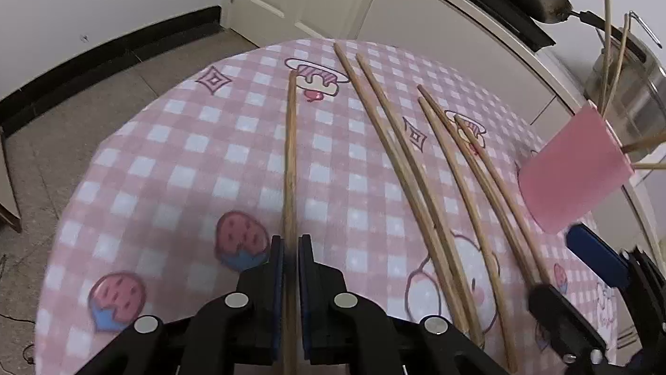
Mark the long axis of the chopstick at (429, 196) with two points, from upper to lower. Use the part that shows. (356, 54) and (479, 346)
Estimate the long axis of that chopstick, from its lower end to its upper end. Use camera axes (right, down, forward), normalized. [-0.26, -0.86, 0.44]
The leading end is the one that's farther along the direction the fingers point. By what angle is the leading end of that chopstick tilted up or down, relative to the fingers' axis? 42° up
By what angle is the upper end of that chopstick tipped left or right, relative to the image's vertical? 23° left
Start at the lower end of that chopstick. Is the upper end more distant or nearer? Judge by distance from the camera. More distant
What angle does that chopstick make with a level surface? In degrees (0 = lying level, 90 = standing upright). 0°
